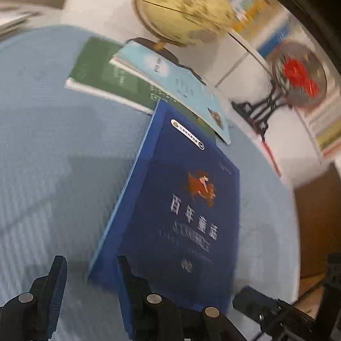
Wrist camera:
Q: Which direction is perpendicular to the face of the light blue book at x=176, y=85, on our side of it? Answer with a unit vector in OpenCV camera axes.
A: x=0.64, y=-0.43, z=-0.64
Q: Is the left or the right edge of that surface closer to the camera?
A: The left edge
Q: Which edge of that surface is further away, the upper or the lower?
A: The upper edge
